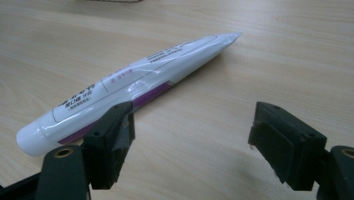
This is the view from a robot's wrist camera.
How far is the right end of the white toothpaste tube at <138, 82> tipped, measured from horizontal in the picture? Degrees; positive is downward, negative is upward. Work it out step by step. Ends: right <239, 30>; left <17, 144>
Result: -27
